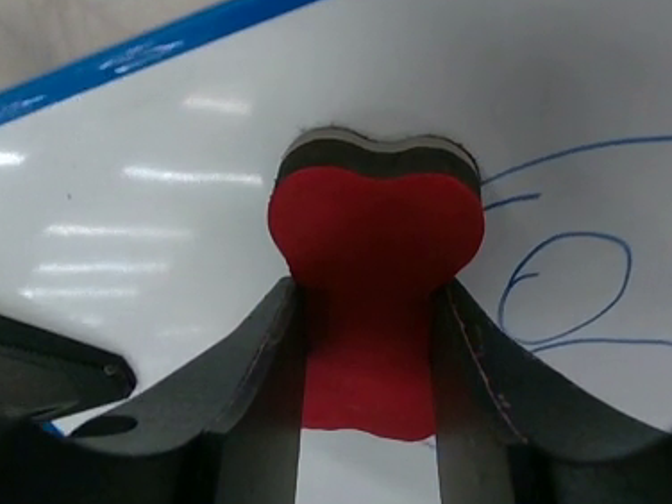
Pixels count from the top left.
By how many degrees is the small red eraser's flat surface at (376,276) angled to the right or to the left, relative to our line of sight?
Left by 1°.
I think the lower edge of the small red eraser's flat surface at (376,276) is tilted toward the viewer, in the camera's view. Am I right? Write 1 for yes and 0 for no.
0
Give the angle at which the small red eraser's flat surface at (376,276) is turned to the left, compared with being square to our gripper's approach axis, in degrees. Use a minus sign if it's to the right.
1
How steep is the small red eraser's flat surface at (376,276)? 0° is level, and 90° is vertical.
36°.
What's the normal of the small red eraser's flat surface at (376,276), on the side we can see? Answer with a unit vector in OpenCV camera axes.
x=-0.07, y=0.60, z=-0.80
